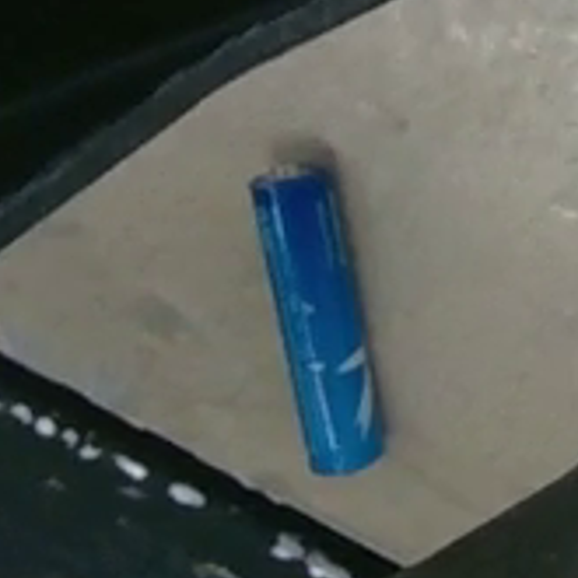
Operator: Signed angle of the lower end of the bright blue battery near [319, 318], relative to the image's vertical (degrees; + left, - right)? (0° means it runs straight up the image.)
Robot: -12
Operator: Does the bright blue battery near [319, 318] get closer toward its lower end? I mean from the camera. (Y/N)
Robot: N
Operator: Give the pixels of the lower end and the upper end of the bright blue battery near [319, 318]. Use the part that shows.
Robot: [353, 471] and [286, 166]
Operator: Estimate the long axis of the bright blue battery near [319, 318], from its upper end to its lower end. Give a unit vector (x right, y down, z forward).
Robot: (0.22, 0.96, 0.19)
